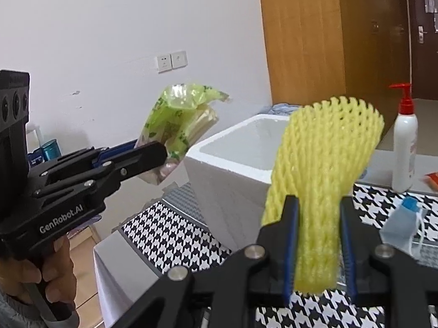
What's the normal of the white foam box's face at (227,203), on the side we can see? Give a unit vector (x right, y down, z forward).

[-0.74, 0.44, -0.51]

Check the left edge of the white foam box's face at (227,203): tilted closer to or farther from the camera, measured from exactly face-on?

farther from the camera

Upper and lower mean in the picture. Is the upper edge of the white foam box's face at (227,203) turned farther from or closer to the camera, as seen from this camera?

closer to the camera

